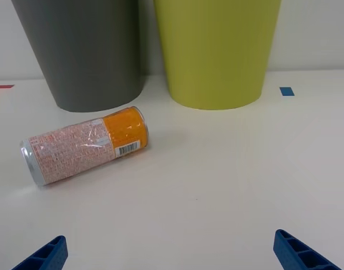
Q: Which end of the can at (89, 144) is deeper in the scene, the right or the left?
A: Right
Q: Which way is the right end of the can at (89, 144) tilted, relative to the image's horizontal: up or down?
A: Up
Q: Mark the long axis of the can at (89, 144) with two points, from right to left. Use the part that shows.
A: (145, 123) and (28, 167)
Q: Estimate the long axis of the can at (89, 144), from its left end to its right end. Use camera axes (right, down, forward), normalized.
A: x=0.85, y=-0.34, z=0.41
